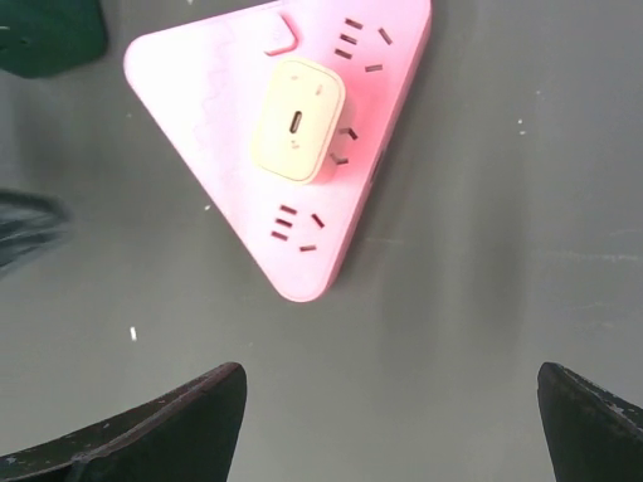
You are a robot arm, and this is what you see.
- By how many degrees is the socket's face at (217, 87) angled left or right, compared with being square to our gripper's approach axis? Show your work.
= Normal (right, down, forward): (-0.18, 0.12, -0.98)
Fingers: (0.11, -0.68, 0.73)
Result: left by 2 degrees
